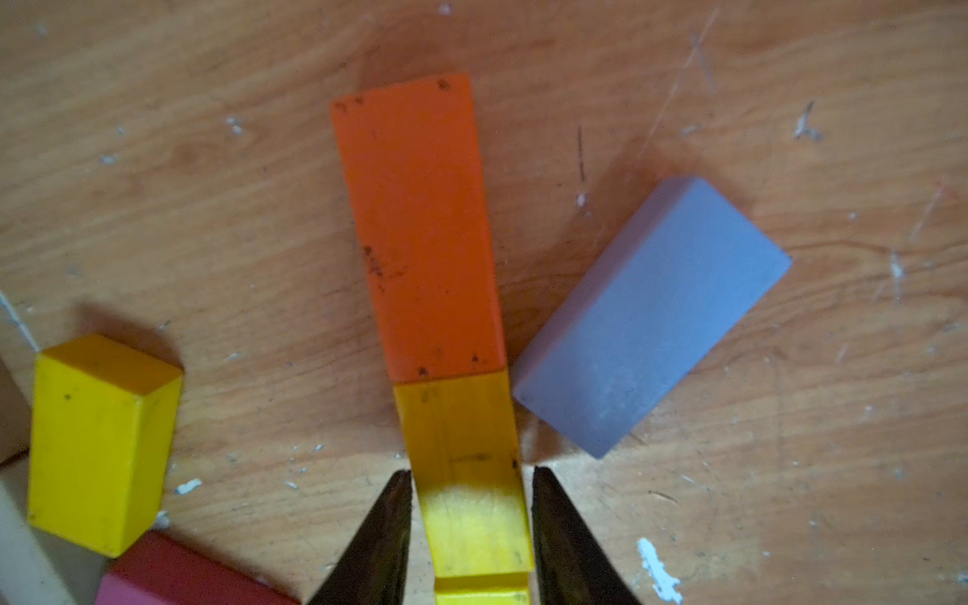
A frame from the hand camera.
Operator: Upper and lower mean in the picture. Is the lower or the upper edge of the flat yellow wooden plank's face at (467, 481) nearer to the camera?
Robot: Upper
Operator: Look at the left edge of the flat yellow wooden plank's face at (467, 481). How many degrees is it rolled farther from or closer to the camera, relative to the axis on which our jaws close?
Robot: 2 degrees farther
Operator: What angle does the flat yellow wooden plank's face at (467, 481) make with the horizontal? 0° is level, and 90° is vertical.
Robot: 1 degree
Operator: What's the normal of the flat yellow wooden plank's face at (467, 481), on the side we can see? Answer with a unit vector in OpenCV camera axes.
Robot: x=-0.01, y=0.27, z=-0.96
